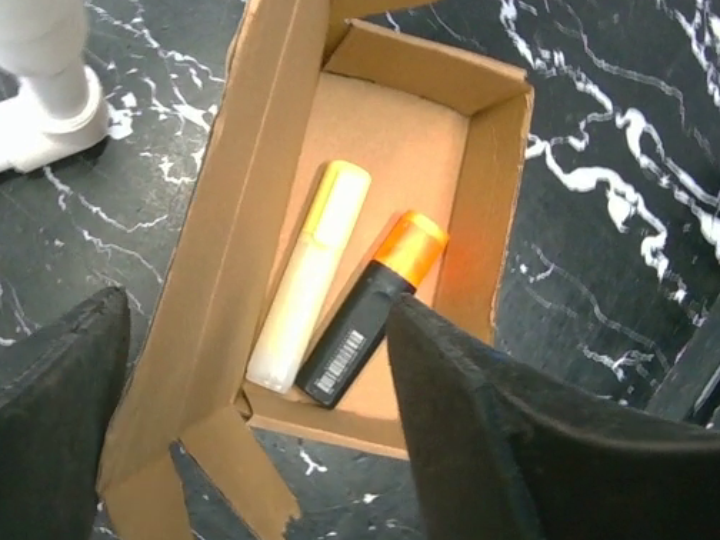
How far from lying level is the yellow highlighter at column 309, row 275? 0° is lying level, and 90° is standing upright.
4 deg
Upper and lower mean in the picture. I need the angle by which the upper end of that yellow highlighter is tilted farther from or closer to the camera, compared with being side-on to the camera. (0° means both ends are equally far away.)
Farther by 2 deg
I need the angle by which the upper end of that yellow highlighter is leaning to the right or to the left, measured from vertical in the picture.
Right by 22 deg
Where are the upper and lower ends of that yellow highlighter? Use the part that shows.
column 354, row 164 and column 264, row 386
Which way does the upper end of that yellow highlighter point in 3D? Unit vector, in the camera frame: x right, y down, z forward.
x=0.37, y=-0.93, z=0.07
